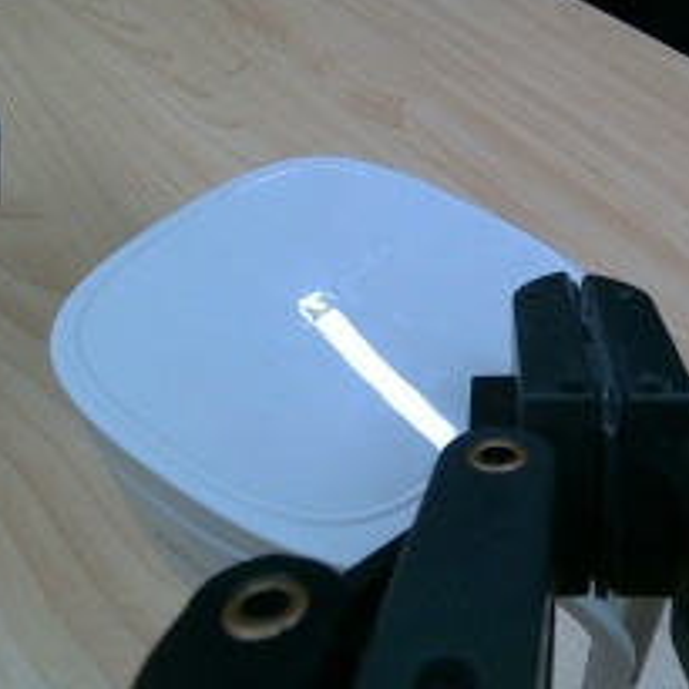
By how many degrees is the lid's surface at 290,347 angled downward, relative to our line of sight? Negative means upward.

-38

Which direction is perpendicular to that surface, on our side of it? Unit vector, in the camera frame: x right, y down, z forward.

x=-0.05, y=-0.61, z=-0.79

